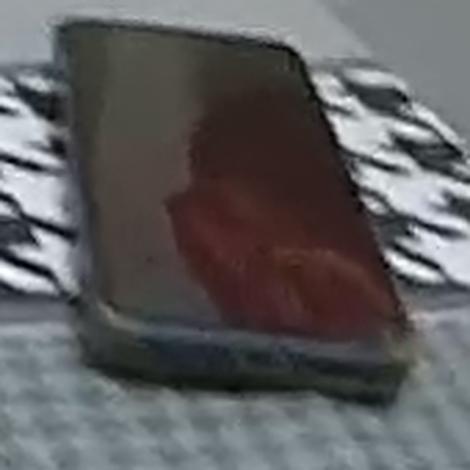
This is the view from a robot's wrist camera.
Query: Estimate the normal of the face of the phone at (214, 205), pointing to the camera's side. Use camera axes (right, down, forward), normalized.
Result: (0.19, -0.86, -0.47)
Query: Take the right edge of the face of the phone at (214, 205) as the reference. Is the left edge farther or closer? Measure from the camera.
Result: closer
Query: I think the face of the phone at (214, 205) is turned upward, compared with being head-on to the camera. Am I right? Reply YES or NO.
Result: YES
